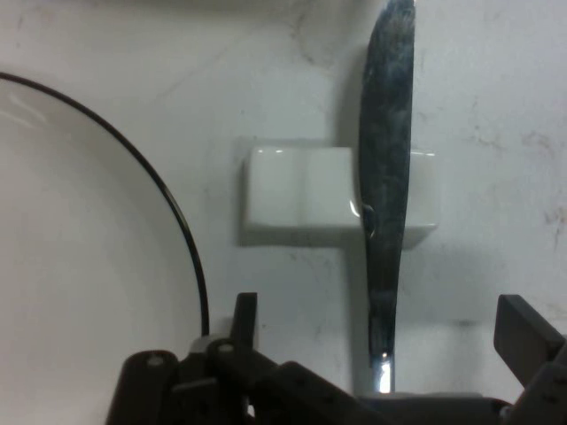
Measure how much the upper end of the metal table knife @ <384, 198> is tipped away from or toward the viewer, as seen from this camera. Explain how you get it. Ends: upper <391, 0>; lower <380, 392>
Axis, lower to upper (right, down, forward): [0.02, -1.00, -0.03]
Result: 0 degrees
